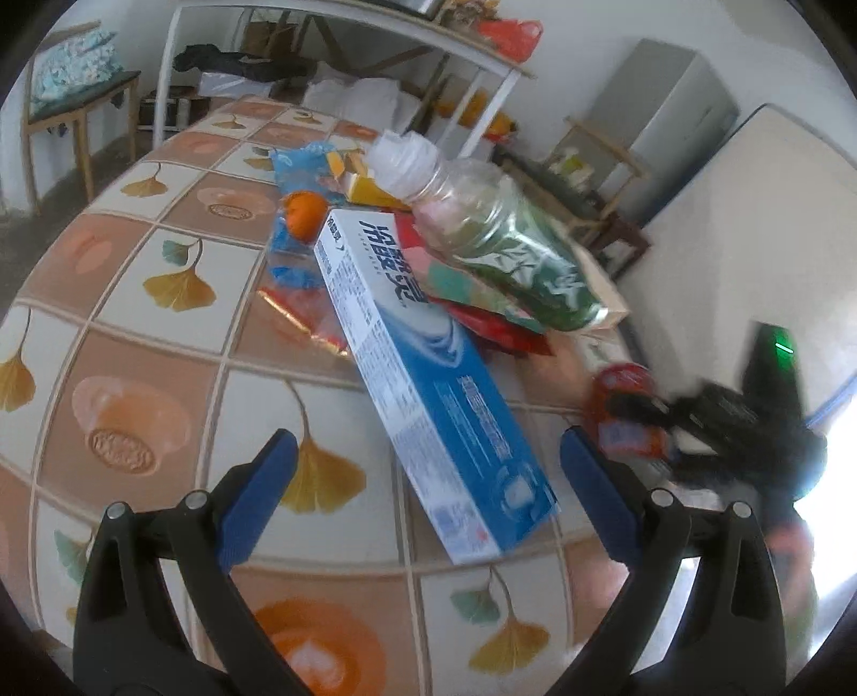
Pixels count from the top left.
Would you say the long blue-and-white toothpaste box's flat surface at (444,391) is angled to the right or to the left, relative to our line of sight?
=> To the right
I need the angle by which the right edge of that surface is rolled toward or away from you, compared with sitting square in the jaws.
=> 26° away from me
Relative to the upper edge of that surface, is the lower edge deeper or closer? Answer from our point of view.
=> Closer
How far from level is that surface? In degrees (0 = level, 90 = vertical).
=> 3°
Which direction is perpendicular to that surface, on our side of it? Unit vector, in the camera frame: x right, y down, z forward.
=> (0.45, -0.55, -0.70)
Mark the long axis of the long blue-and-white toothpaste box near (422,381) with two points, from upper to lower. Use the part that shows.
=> (336,208) and (513,550)
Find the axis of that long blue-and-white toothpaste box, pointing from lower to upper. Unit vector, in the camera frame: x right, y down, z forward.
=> (-0.45, -0.82, 0.36)
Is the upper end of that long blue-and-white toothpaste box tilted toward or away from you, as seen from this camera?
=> Away from me
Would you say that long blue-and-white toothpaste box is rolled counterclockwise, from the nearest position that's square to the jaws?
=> Yep
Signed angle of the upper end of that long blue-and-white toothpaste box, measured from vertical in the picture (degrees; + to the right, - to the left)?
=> -27
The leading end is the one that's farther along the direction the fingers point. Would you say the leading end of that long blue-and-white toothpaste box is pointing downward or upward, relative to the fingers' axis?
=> Upward
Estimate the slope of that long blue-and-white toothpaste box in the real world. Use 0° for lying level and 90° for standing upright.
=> 2°
